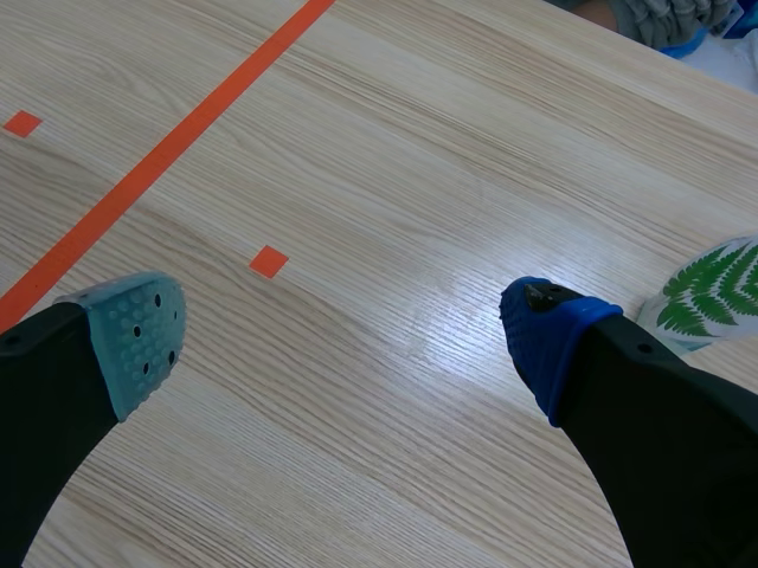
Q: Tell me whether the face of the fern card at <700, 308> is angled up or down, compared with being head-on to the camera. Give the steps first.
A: Normal (right, down, forward): x=-0.75, y=-0.63, z=-0.22
Result: Up
